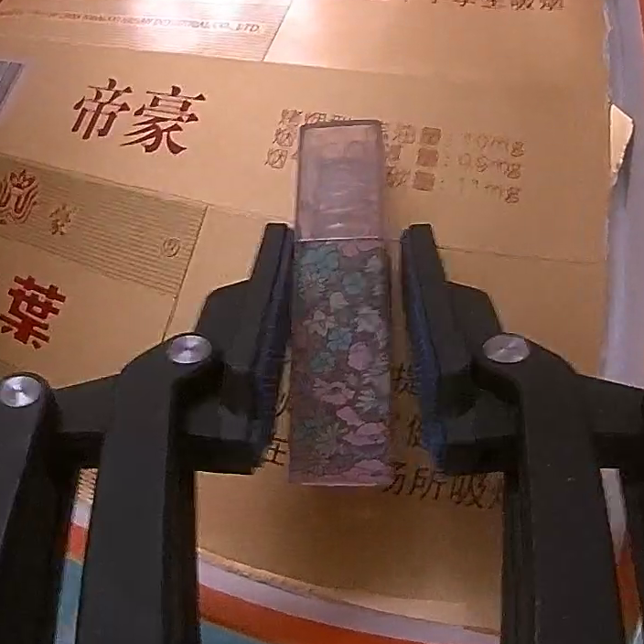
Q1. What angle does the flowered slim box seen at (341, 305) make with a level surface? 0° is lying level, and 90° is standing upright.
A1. 2 degrees.

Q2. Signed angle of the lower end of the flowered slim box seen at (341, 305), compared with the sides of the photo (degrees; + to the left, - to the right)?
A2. 0

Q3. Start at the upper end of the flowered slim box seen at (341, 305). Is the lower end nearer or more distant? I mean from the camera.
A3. Nearer.

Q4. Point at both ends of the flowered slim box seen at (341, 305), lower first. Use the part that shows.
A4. (340, 486) and (342, 121)

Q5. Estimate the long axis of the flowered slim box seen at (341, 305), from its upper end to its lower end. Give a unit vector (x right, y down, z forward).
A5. (-0.02, 0.98, -0.21)

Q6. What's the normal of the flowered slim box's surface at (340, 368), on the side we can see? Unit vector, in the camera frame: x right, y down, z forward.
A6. (-0.29, -0.18, -0.94)

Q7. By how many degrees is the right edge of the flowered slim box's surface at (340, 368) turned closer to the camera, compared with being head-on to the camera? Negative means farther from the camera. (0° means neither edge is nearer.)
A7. 15

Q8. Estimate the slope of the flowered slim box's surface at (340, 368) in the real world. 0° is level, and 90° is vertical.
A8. 8 degrees.

